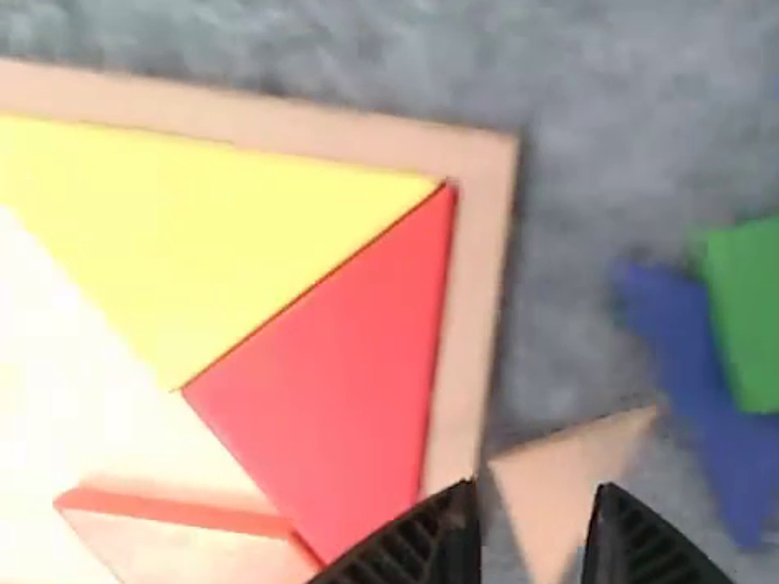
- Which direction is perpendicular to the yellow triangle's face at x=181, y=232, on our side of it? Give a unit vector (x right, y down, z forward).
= x=-0.21, y=0.05, z=-0.98
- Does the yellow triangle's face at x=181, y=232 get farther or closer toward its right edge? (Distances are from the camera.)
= Closer
